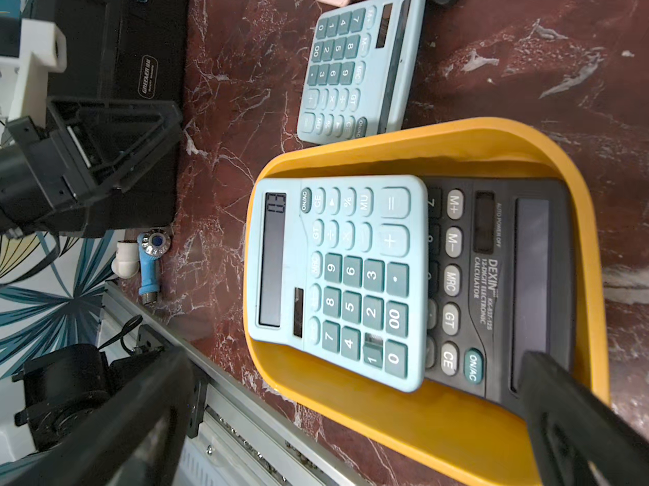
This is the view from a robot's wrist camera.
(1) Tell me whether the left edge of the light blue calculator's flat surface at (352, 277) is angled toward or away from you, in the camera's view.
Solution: away
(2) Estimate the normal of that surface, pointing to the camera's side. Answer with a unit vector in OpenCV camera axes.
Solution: x=-0.68, y=0.04, z=-0.73
